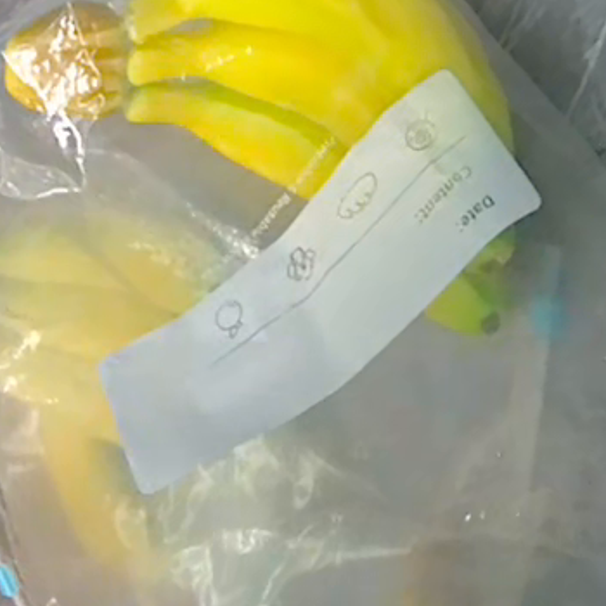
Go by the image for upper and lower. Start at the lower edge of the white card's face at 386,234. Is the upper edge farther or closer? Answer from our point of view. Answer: farther
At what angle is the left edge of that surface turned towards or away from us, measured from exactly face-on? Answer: 32 degrees away
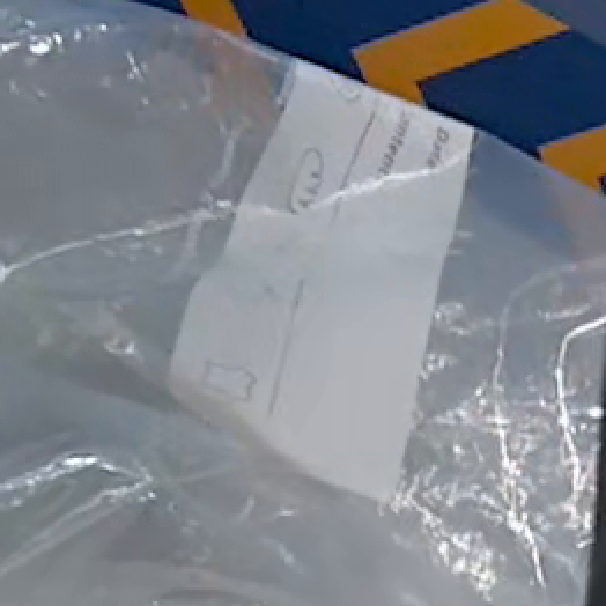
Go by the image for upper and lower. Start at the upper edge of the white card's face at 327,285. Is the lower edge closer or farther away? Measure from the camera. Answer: closer
